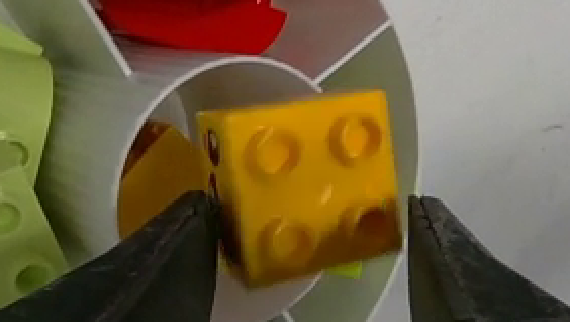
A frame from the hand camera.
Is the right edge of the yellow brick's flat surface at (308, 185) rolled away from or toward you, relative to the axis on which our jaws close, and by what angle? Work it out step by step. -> Normal (right, down, forward): x=0.26, y=0.07, z=-0.96
Line between the fingertips: x=1.00, y=0.00, z=-0.08
Result: Away by 20 deg
